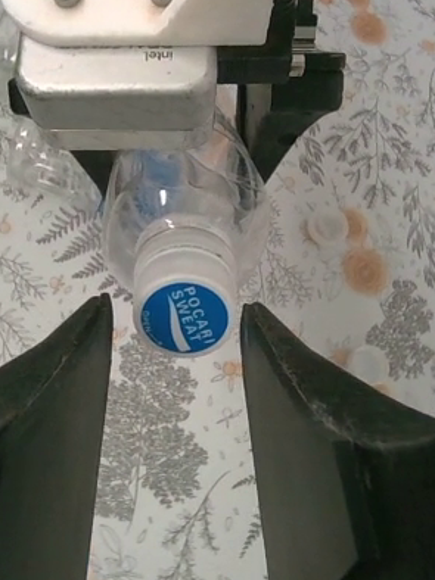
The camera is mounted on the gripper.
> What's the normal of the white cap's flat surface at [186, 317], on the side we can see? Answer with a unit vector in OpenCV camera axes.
(0.09, 0.52, -0.85)
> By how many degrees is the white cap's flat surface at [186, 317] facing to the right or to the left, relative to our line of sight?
To the right by 3 degrees
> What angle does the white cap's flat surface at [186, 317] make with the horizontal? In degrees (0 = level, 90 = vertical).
48 degrees
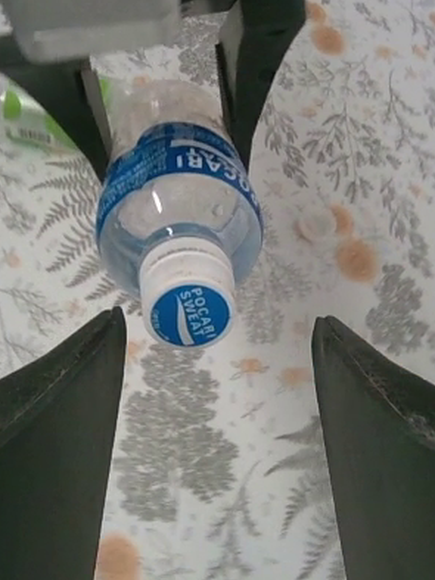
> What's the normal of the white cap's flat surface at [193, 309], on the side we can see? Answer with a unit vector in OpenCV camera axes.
(0.13, 0.53, -0.84)
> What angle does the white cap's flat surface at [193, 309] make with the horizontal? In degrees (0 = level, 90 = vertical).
53 degrees
